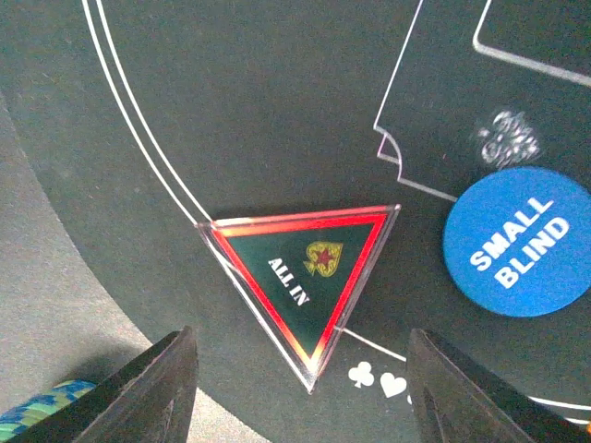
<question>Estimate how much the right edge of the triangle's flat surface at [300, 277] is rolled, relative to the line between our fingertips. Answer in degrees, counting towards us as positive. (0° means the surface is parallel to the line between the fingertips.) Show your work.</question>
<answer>Normal (right, down, forward): [-0.13, 0.03, -0.99]
Line between the fingertips: [1.00, -0.01, -0.01]
Result: 6</answer>
